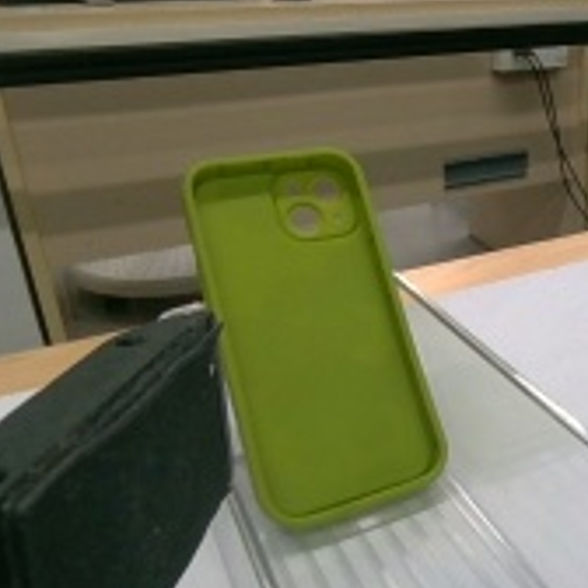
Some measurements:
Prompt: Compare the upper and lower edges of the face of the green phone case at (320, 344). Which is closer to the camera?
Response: Lower.

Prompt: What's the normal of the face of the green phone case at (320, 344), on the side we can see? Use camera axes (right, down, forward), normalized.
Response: x=0.08, y=-0.32, z=-0.95

